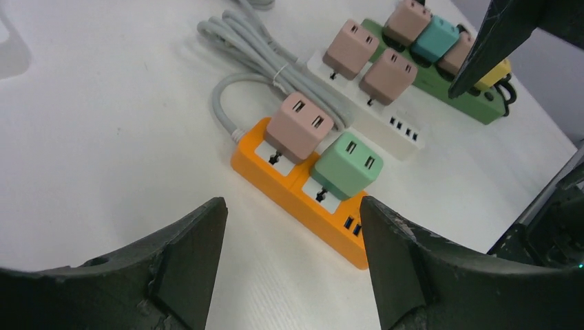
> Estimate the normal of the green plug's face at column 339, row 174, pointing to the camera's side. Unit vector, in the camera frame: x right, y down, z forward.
(-0.49, 0.63, -0.60)
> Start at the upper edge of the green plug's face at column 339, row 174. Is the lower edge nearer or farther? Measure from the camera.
farther
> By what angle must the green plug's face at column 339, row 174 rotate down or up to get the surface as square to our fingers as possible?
turn it 4 deg down
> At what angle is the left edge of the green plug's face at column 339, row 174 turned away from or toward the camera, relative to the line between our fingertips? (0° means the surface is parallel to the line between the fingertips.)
29 deg away
